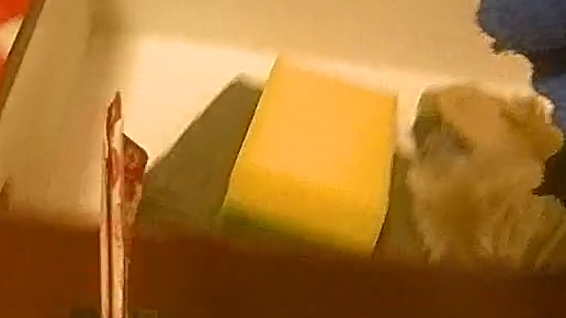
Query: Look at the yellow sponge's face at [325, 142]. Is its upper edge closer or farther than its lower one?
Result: Farther
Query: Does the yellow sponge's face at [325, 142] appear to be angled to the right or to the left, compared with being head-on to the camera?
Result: To the right
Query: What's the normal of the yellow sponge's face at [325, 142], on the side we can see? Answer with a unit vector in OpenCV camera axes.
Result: x=0.26, y=-0.76, z=-0.59
